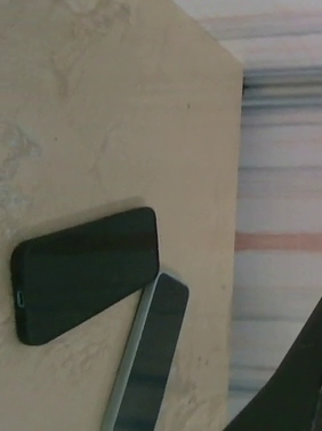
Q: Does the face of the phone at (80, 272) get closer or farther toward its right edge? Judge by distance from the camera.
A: farther
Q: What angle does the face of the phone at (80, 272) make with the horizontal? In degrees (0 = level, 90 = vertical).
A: 2 deg
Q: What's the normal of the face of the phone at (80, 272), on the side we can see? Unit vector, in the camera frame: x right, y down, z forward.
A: (0.84, 0.01, -0.54)
